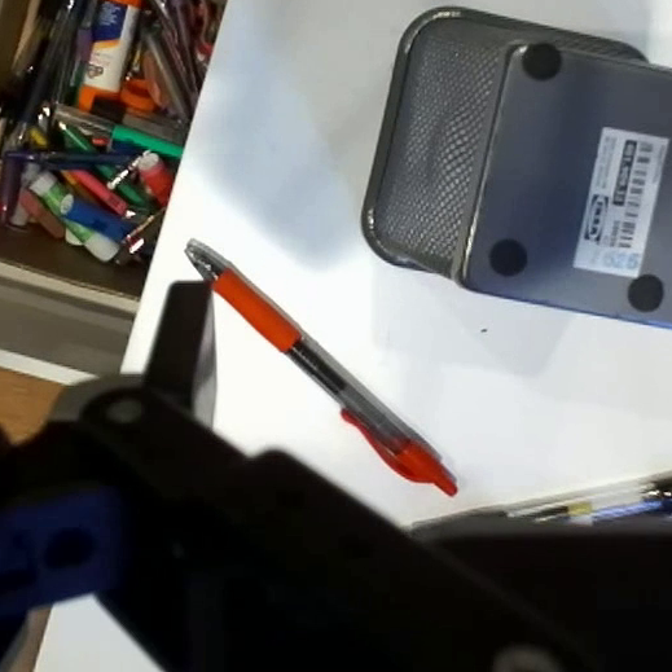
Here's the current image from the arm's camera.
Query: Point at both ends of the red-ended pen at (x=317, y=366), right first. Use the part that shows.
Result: (x=453, y=495) and (x=188, y=243)
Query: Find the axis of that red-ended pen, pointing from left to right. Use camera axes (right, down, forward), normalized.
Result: x=0.71, y=0.67, z=0.22
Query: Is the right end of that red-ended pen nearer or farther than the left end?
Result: Farther.
